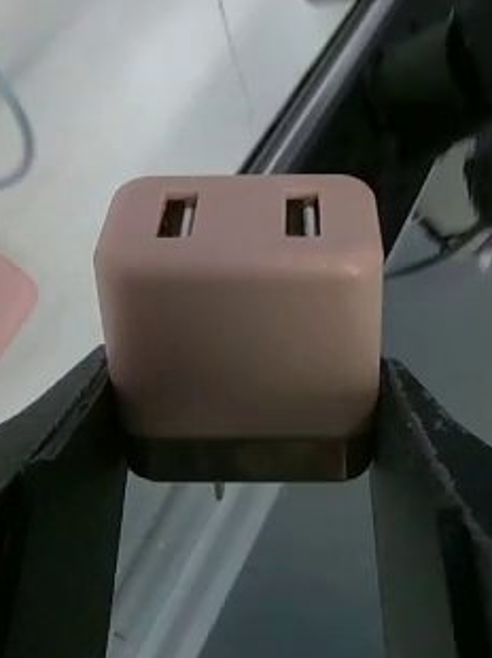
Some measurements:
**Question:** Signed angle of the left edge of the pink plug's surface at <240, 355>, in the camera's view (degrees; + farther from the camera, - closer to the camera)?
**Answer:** 2

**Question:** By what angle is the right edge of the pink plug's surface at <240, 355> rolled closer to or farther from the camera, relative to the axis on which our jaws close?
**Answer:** farther by 2°

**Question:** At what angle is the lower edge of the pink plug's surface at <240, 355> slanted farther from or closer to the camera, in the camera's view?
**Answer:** farther by 37°

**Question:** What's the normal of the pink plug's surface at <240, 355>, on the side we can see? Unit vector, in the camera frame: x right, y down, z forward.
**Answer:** x=-0.02, y=0.58, z=-0.82

